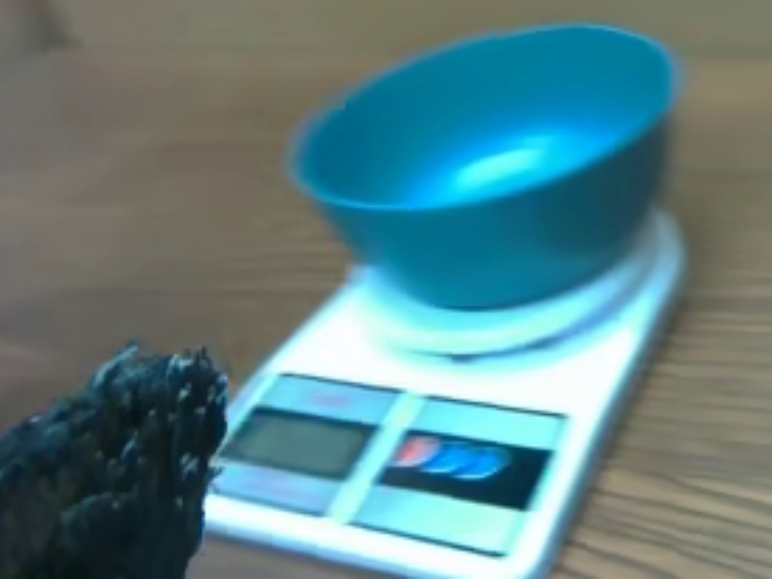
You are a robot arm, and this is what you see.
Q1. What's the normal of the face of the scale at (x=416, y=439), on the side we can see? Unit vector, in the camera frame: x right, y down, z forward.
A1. (-0.34, -0.73, -0.59)

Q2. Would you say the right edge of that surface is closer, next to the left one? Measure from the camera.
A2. Yes.

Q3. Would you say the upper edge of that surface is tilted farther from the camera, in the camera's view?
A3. Yes.

